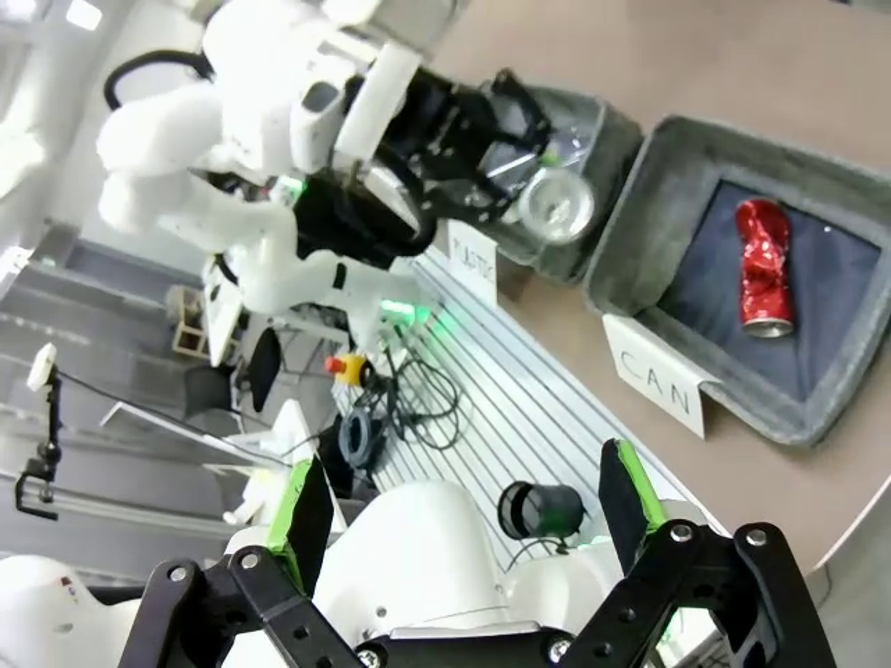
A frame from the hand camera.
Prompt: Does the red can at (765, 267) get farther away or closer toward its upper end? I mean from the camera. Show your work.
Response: Ends: upper (761, 197); lower (766, 337)
Axis, lower to upper (right, down, forward): (0.20, -0.95, 0.25)
Result: farther away

